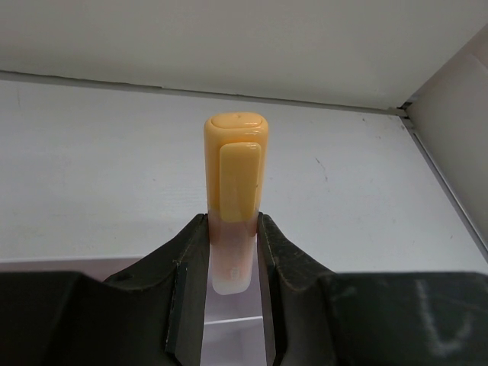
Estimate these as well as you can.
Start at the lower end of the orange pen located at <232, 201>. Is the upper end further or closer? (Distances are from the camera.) closer
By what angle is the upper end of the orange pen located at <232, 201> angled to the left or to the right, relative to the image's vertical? right by 2 degrees
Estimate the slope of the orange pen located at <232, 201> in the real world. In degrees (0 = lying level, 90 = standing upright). 68 degrees
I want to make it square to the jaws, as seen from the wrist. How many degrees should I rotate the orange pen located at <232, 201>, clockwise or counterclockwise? turn it CCW by 4 degrees
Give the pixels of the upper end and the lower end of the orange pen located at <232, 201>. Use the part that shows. <235, 112> and <229, 294>
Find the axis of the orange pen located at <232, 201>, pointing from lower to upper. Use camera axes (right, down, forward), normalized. [0.05, -0.73, -0.68]
